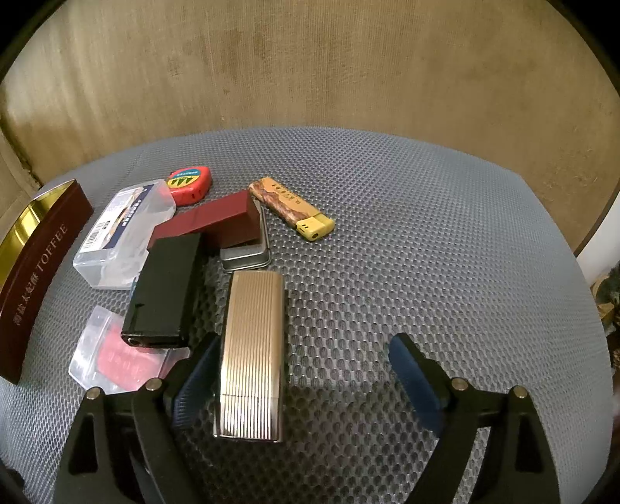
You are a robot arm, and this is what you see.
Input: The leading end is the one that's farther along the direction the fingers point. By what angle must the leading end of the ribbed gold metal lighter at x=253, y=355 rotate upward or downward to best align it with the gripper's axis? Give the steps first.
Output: Ends: upper x=262, y=270; lower x=248, y=440
Axis, lower to upper (right, down, forward): [0.00, -0.77, 0.63]
Fingers: [-0.01, -0.21, 0.98]
Result: Turn it 39° down
